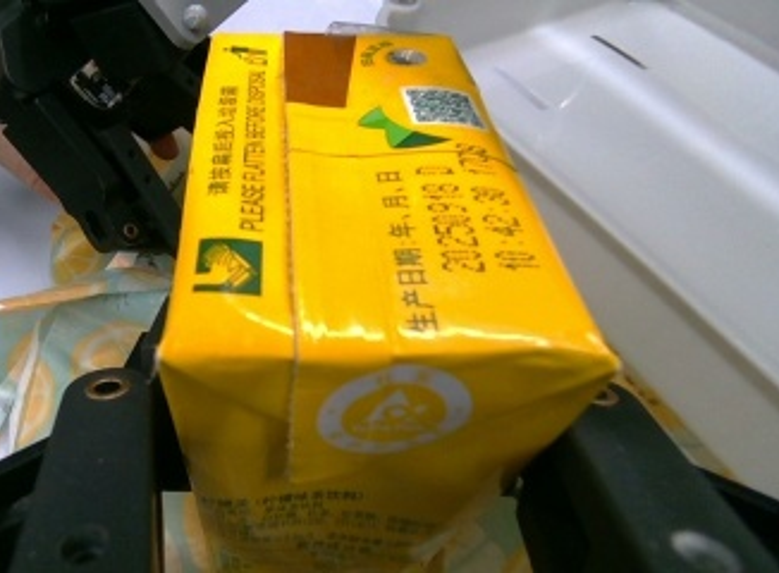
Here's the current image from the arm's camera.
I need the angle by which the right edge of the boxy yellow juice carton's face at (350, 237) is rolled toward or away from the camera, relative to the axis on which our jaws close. Toward by 1 degree
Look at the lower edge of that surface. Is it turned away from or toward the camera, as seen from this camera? Toward
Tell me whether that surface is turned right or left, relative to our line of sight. Right
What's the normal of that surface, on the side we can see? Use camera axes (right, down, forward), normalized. x=0.17, y=-0.62, z=-0.77
